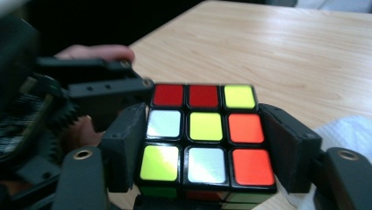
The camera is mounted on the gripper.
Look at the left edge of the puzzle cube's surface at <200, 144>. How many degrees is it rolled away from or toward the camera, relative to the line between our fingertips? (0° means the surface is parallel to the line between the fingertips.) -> Away from the camera by 3 degrees
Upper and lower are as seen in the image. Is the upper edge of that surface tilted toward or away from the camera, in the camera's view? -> Away from the camera
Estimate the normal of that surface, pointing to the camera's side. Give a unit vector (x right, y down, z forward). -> x=-0.04, y=-0.61, z=-0.79
